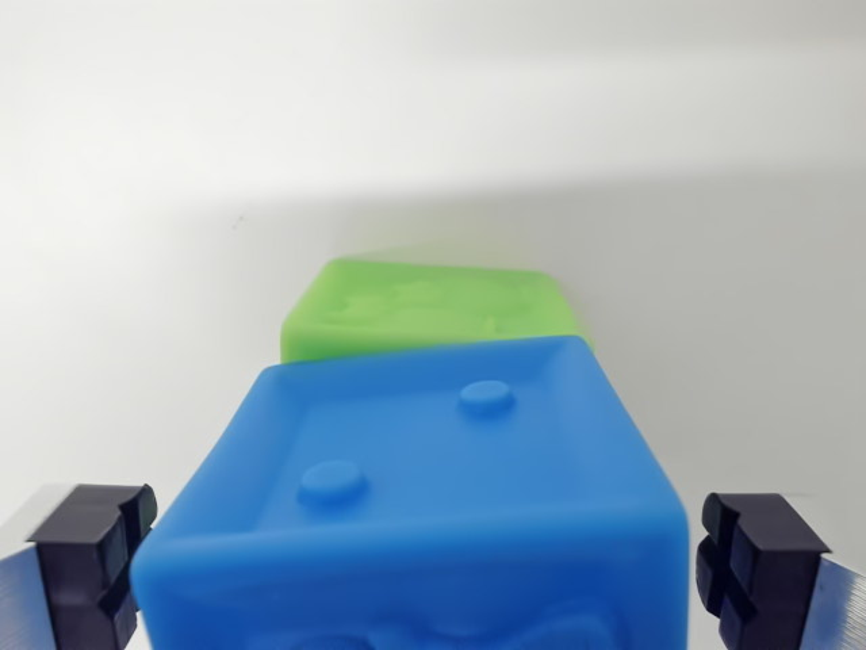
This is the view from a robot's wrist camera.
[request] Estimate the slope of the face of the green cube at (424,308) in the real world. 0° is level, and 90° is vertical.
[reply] 88°
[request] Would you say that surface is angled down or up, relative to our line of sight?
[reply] up
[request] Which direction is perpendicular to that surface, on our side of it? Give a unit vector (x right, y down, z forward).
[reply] x=0.06, y=-0.95, z=-0.32
